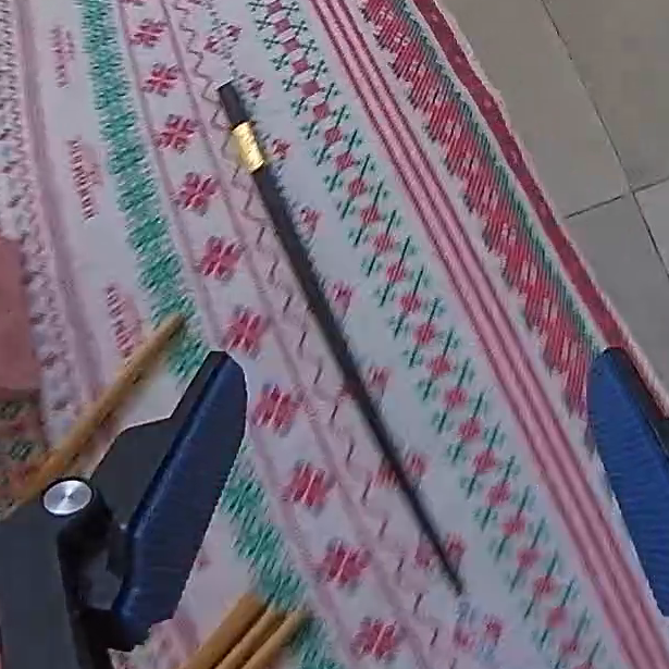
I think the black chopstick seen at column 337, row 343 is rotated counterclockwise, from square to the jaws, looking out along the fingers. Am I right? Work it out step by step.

Ends: upper column 225, row 83; lower column 463, row 595
Axis, lower to upper (right, down, forward): (-0.40, -0.88, 0.25)
Fingers: (0.11, -0.44, 0.89)
Result: Yes

